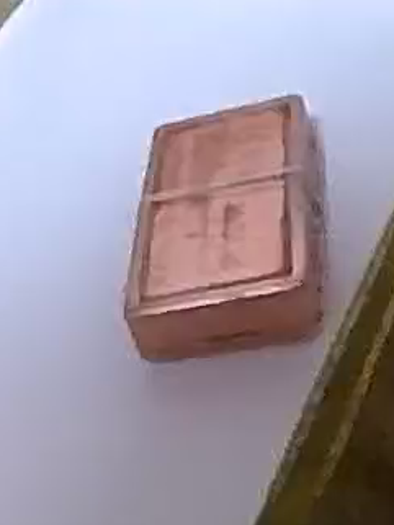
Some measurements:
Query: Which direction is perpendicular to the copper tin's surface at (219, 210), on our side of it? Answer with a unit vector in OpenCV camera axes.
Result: (-0.30, -0.71, -0.64)
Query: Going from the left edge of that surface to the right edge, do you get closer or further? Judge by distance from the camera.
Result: closer
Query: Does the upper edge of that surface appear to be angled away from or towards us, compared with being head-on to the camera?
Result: away
